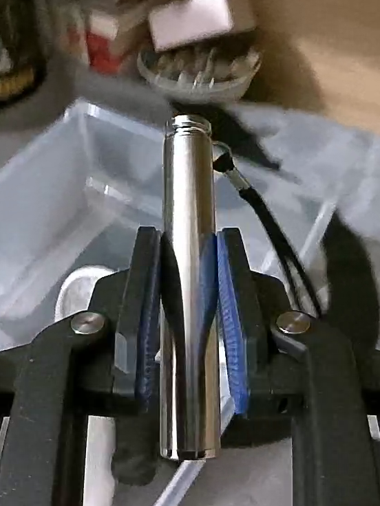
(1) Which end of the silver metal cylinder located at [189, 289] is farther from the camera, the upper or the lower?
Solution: The upper end.
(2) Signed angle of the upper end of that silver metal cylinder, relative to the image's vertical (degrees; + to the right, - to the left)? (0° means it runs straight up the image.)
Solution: 0
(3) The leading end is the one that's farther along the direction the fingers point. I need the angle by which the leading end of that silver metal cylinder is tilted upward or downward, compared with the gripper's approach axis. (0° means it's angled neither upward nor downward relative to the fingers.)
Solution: 44° upward.
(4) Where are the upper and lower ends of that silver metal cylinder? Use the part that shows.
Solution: [188, 115] and [190, 460]
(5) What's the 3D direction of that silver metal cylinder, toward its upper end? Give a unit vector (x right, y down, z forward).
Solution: (-0.01, -0.96, 0.27)
